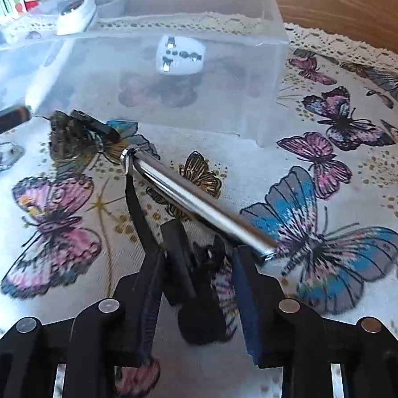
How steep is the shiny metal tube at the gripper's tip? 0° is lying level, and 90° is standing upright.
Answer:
1°
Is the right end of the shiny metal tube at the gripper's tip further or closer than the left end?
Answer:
closer
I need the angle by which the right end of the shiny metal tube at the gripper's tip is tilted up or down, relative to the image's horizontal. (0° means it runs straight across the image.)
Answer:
34° down
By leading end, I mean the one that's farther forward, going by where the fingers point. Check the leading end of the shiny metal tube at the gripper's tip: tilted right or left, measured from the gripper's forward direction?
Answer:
left
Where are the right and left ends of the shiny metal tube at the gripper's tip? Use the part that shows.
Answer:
(274, 254) and (122, 152)
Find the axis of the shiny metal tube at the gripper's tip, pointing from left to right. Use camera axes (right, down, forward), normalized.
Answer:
x=0.77, y=0.51, z=-0.38
